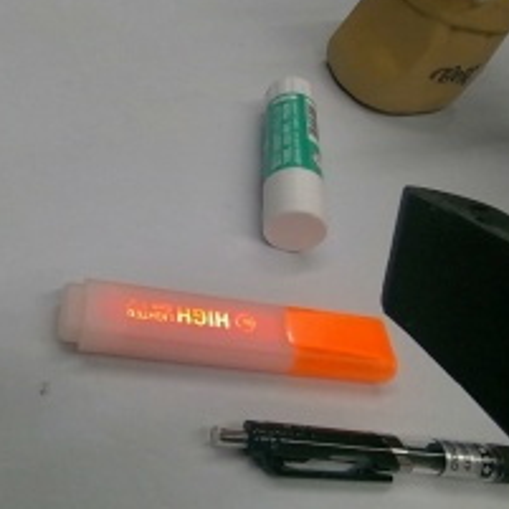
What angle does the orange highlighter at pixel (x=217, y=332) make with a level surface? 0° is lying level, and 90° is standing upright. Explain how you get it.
Ends: right (x=396, y=354); left (x=58, y=313)
Axis, left to right (right, down, forward): x=0.91, y=0.13, z=0.39
Up: x=0.38, y=-0.57, z=-0.73
Result: 1 degree
